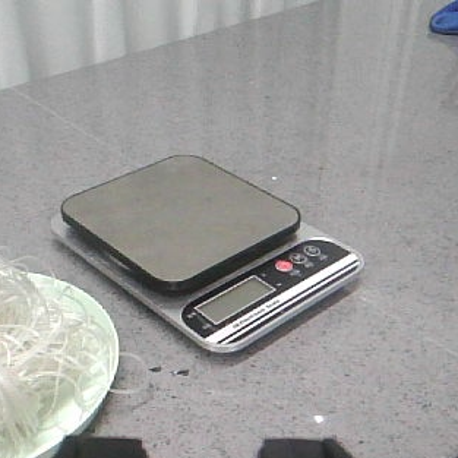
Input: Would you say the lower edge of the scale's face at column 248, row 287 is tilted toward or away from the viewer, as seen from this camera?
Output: Toward
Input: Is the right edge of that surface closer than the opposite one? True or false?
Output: False
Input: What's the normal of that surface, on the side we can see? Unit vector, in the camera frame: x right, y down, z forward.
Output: x=0.10, y=-0.79, z=-0.60
